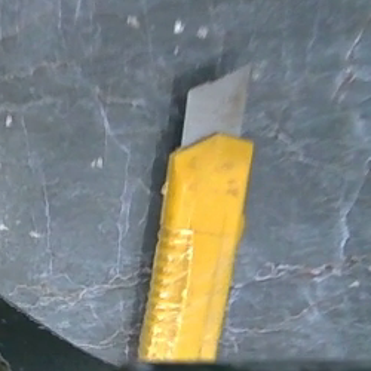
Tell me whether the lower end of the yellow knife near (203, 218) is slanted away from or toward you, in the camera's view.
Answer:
away
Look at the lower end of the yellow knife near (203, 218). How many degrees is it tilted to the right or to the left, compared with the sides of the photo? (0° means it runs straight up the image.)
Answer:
9° left
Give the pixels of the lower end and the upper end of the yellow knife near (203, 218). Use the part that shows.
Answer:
(178, 369) and (227, 66)
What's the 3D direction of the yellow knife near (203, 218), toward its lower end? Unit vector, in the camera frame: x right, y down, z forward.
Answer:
[-0.14, 0.98, 0.12]
